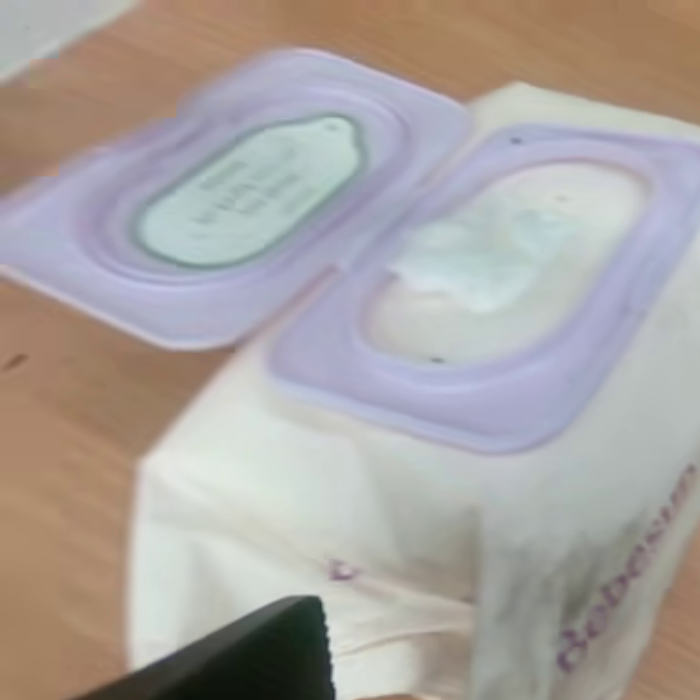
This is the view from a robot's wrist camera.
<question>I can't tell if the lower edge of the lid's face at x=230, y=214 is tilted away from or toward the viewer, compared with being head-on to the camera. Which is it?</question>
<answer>Toward the viewer.</answer>
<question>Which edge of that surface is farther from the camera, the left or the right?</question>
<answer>The left edge.</answer>
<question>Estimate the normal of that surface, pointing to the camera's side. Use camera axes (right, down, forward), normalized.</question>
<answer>x=-0.13, y=-0.67, z=-0.73</answer>
